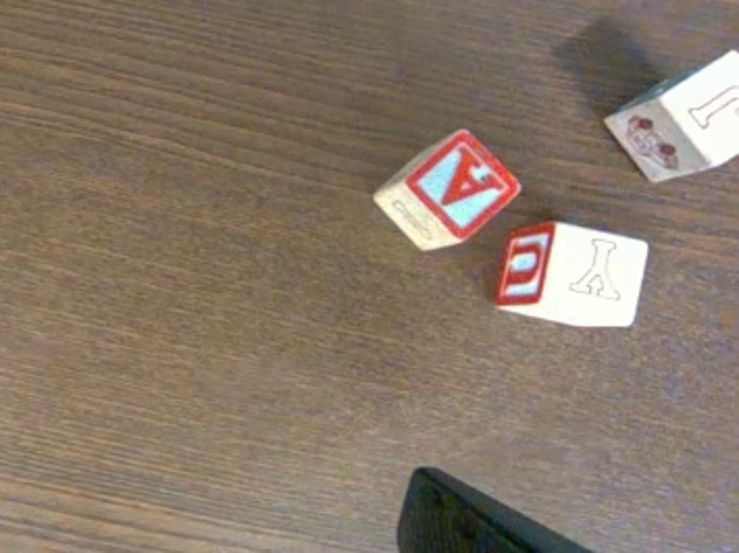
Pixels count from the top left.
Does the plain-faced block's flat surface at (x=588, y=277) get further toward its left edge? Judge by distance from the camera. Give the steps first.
Normal (right, down, forward): x=0.31, y=-0.06, z=-0.95
Result: No.
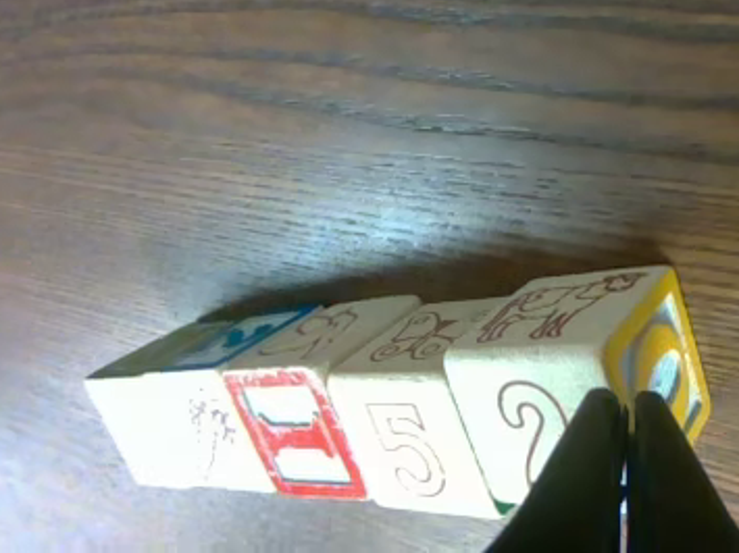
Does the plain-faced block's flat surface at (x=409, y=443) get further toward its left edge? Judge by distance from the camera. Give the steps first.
Normal (right, down, forward): x=-0.66, y=0.42, z=-0.63
Result: Yes.
